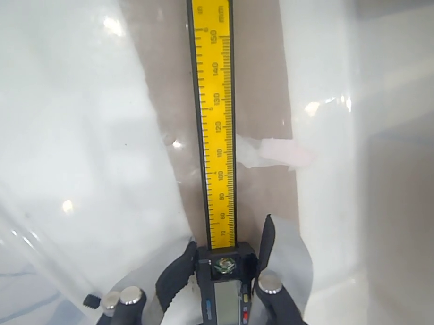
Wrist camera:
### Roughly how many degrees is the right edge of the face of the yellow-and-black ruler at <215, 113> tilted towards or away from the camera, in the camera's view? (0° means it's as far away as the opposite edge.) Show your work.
Normal (right, down, forward): [0.14, 0.19, -0.97]
Result: Away from the camera by 8 degrees.

